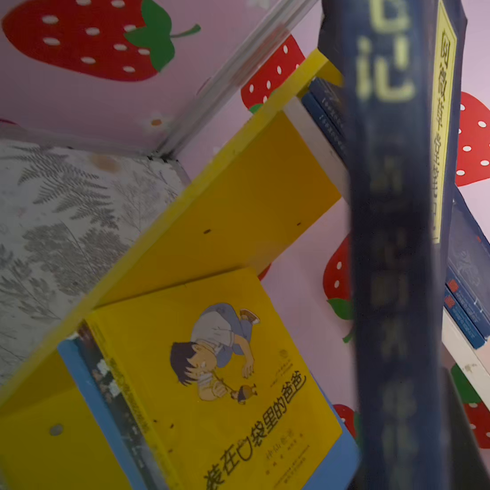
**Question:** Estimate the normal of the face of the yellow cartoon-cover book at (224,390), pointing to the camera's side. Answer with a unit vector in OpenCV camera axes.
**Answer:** [0.49, -0.56, -0.66]

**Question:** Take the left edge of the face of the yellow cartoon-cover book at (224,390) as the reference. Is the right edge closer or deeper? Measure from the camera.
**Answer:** deeper

